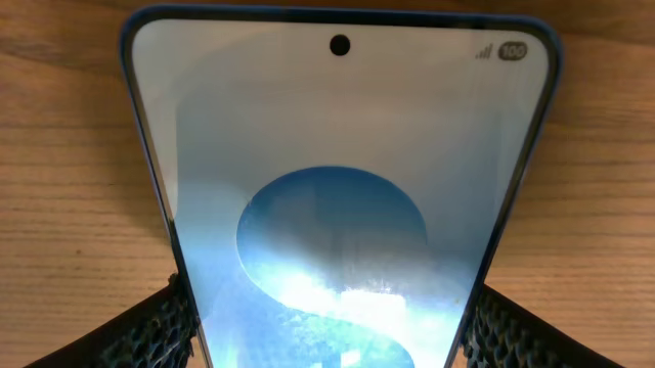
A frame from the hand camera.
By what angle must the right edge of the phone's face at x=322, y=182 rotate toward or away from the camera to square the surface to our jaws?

Turn it 1° toward the camera.

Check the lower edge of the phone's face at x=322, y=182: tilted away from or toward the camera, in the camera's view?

Away.

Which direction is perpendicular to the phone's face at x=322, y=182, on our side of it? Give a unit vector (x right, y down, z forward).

x=0.00, y=0.40, z=-0.92

